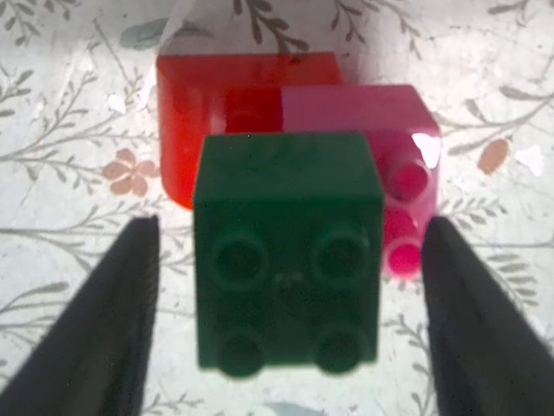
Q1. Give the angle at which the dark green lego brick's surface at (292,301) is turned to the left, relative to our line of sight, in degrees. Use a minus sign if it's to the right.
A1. -6

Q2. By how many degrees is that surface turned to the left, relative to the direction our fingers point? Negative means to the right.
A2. -4

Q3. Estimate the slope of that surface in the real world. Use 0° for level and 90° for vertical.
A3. 6 degrees

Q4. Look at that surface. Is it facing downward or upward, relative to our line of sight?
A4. down

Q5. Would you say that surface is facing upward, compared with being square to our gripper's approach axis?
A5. yes

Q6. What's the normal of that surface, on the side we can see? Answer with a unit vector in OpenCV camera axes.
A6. x=0.06, y=0.51, z=-0.86

